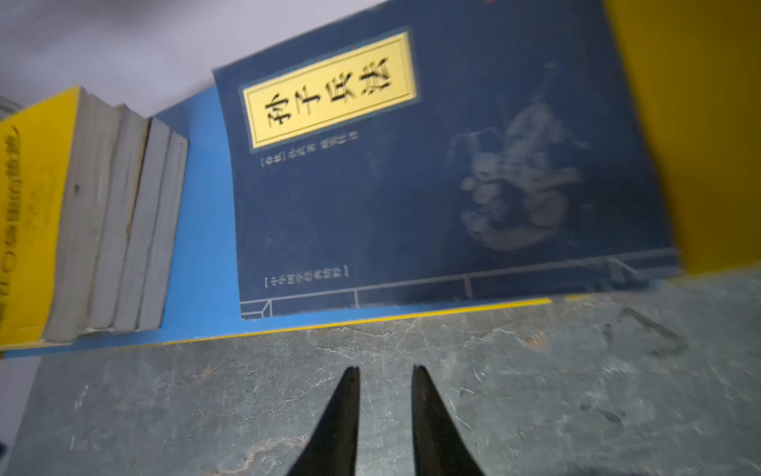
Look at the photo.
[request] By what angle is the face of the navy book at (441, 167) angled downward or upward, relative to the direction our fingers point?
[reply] up by 32°
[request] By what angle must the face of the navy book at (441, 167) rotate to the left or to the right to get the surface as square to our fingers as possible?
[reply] turn it right by 22°
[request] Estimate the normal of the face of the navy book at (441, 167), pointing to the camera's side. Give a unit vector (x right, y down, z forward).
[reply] [-0.33, -0.06, -0.94]
